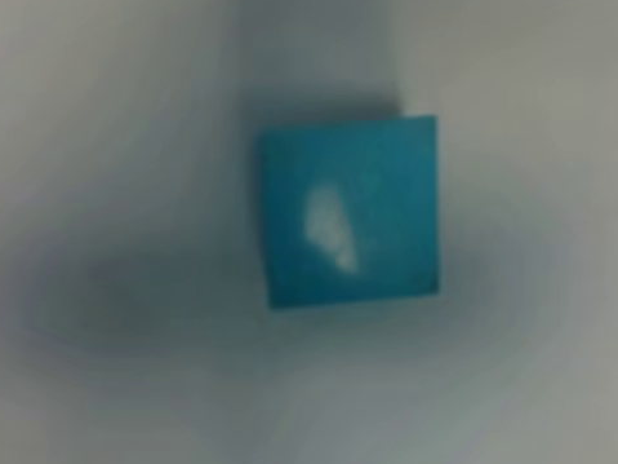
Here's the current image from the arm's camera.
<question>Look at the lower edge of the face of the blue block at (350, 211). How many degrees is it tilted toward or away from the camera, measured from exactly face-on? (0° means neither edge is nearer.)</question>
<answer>away by 4°</answer>
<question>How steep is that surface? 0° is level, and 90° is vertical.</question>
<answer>4°</answer>
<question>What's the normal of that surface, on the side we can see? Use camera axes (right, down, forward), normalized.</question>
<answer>[-0.04, 0.10, -0.99]</answer>
